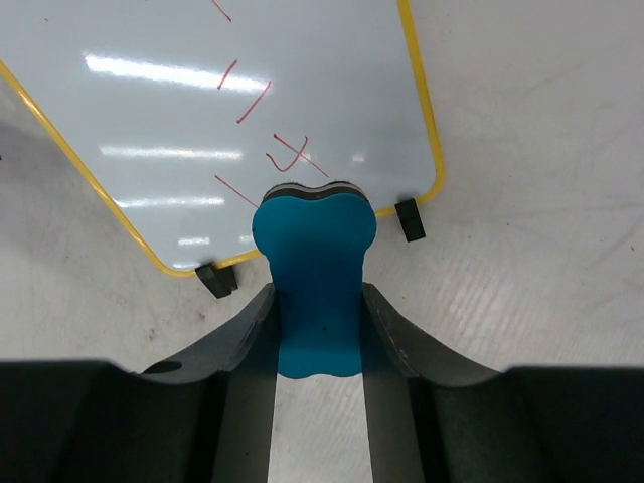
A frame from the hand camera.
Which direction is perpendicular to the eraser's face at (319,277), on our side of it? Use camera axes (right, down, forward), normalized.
[0.01, 0.34, -0.94]
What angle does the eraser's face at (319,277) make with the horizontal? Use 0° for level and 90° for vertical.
23 deg
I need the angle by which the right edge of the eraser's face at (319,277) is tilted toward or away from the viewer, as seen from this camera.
1 deg away from the viewer
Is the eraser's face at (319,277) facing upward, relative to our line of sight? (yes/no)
no
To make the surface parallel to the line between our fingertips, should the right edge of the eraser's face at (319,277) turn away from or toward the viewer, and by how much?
turn it 1 deg toward the viewer
